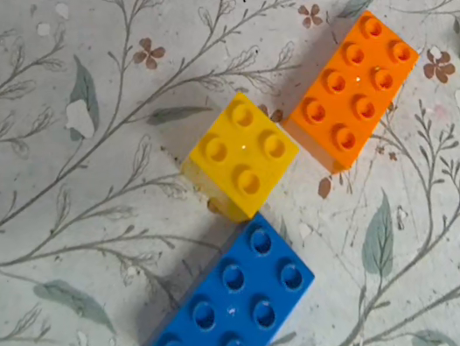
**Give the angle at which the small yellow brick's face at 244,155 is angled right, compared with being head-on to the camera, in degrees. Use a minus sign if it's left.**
9

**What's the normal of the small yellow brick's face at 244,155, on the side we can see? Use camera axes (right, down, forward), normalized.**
(0.13, -0.07, -0.99)

